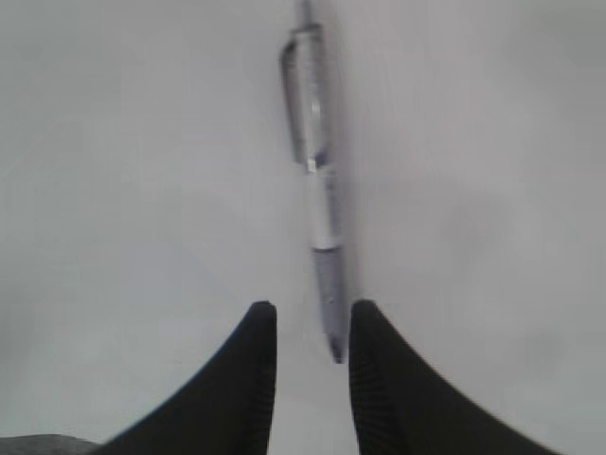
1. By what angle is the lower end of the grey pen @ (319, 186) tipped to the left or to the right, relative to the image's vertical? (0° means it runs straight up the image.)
7° to the right
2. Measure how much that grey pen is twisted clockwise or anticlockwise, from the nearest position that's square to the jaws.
8° anticlockwise
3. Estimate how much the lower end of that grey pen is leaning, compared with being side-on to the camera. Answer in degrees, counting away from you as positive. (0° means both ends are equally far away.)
11
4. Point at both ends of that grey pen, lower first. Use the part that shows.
(341, 362) and (297, 1)
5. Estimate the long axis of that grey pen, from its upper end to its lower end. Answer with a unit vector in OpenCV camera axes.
[0.13, 0.96, 0.25]
